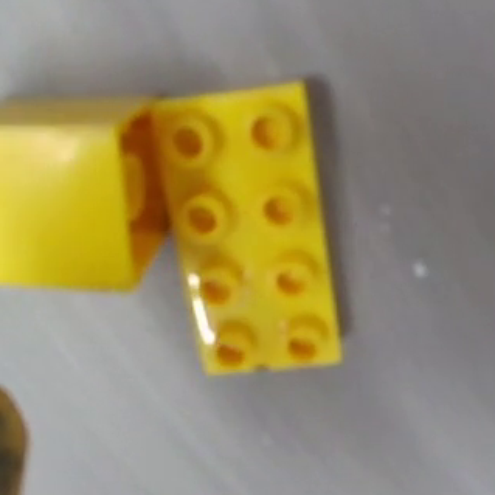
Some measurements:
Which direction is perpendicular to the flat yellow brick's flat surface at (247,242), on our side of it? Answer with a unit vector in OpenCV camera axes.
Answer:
[-0.05, 0.37, -0.93]
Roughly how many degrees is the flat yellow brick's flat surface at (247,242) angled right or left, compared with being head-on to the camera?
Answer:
left by 3 degrees
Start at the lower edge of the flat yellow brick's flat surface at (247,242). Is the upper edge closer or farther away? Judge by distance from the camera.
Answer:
closer
